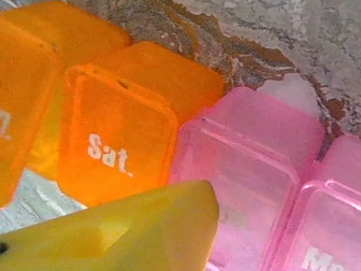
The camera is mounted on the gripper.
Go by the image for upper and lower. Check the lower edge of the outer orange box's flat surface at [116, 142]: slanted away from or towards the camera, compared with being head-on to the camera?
away
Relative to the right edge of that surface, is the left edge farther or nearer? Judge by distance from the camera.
farther
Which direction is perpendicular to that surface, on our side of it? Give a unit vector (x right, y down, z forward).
x=-0.54, y=0.43, z=-0.73
